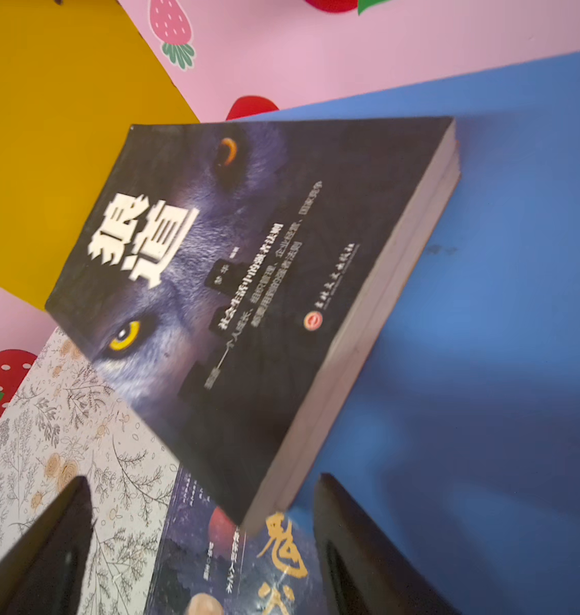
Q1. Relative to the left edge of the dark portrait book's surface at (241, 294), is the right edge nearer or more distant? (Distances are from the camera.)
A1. nearer

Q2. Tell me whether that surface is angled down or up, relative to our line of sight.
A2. up

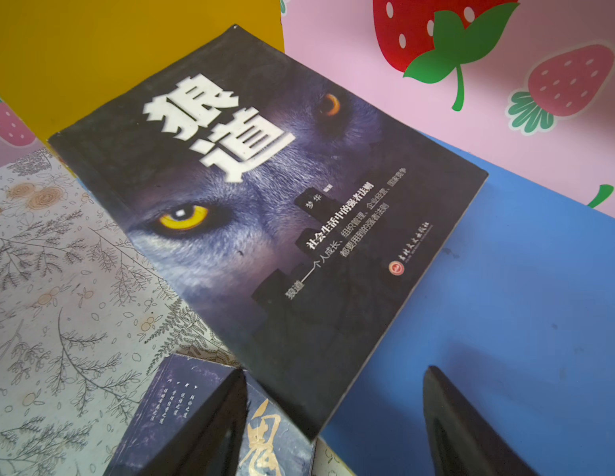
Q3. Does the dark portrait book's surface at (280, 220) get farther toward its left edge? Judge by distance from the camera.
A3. yes

